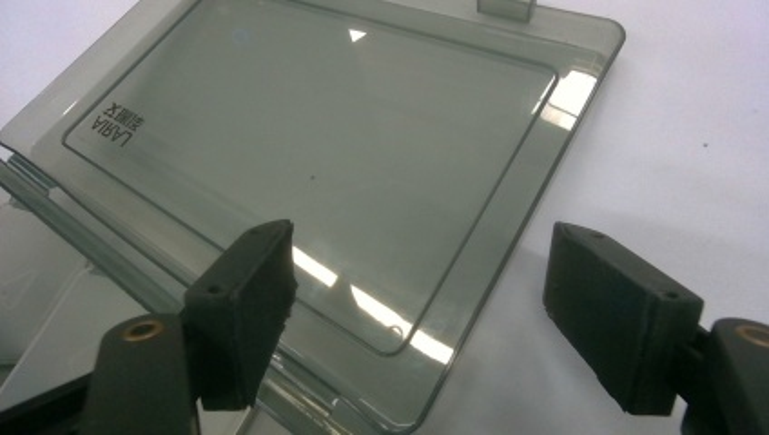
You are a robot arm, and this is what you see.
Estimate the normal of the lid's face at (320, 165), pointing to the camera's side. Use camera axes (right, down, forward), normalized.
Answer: (-0.26, -0.30, -0.92)
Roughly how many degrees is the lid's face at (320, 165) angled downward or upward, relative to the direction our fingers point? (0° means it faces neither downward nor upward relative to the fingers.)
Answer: 35° up
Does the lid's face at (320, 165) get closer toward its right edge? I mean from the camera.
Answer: Yes
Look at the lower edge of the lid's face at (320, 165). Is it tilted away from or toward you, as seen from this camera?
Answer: Toward
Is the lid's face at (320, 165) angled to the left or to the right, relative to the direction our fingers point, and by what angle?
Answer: 19° left
